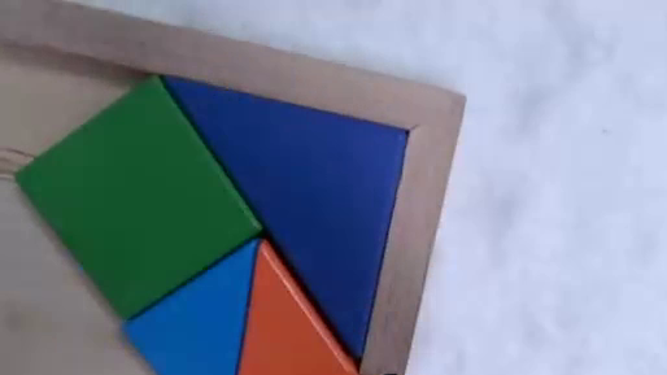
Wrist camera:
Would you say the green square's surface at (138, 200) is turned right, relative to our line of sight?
no
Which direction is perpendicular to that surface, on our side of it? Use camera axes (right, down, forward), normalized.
(-0.17, -0.03, -0.98)
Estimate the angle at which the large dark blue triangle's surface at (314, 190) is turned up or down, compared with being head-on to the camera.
up by 2°
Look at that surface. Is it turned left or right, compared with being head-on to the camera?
left
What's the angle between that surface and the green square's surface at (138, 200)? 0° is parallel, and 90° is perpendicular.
2°
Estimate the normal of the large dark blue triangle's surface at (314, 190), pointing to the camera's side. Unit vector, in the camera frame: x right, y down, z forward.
(-0.13, -0.04, -0.99)
